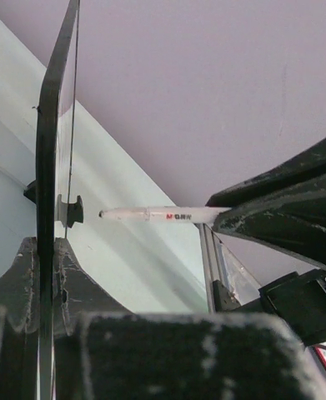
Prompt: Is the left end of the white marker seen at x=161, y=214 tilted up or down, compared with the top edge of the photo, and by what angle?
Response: 1° up

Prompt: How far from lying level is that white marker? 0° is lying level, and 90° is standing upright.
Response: 45°

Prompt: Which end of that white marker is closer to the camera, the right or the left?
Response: left

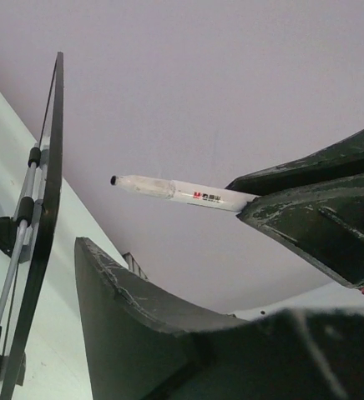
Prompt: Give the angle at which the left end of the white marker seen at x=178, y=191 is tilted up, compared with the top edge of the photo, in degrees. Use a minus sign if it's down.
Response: 10

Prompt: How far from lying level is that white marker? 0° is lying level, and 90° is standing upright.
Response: 35°

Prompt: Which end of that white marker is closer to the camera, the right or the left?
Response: left

